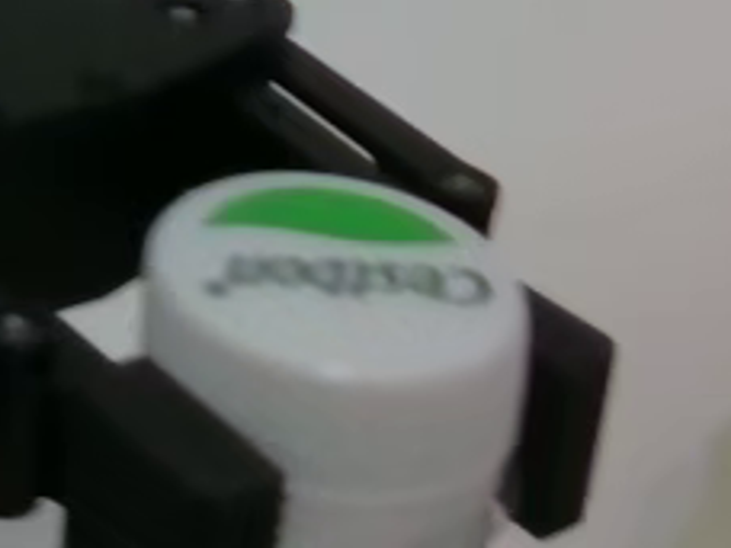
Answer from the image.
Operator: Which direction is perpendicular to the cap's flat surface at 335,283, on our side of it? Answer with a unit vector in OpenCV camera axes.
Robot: [0.10, -0.83, -0.54]
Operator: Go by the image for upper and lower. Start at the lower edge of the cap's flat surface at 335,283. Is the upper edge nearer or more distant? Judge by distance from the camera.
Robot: more distant
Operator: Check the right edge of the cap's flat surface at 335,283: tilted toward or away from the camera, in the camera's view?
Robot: away from the camera
